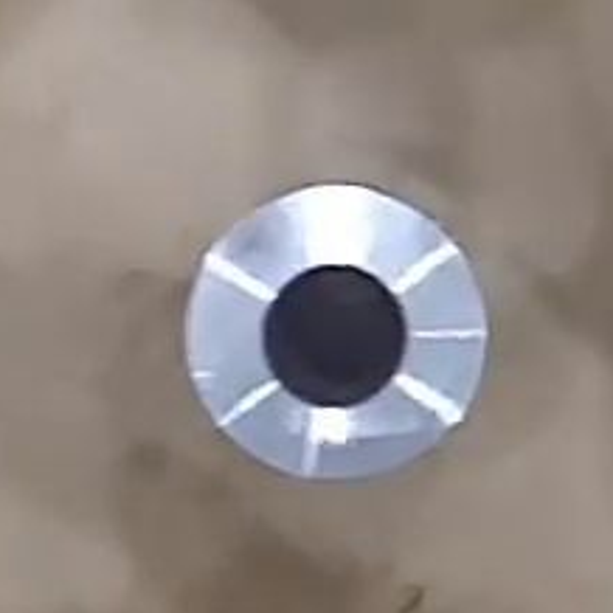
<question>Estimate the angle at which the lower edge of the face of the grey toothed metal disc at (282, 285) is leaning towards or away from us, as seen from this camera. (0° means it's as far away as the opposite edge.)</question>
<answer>4° away from us.</answer>
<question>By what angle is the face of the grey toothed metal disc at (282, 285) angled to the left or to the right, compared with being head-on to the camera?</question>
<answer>7° to the left.</answer>
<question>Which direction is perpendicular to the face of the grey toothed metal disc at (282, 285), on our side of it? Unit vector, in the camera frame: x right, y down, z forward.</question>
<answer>(-0.10, 0.09, -0.99)</answer>
